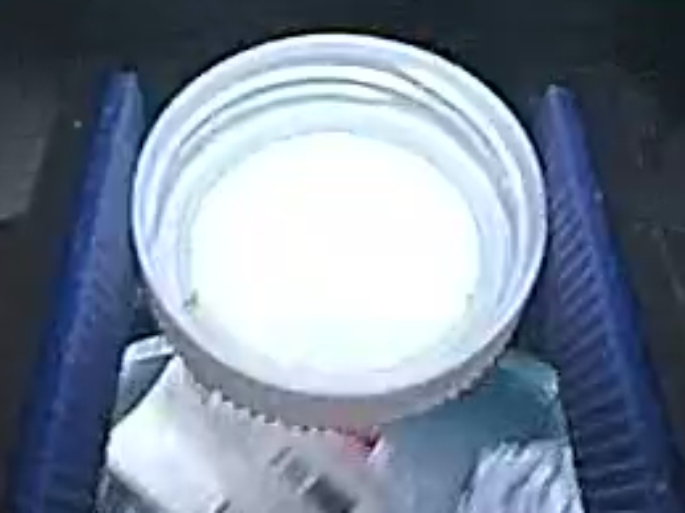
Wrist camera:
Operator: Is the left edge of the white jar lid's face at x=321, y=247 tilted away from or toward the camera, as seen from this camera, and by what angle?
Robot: 0°
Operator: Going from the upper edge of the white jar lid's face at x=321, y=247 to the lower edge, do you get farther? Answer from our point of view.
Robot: no
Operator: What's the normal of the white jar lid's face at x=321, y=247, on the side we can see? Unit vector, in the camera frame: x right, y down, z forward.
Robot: (0.01, -0.36, -0.93)
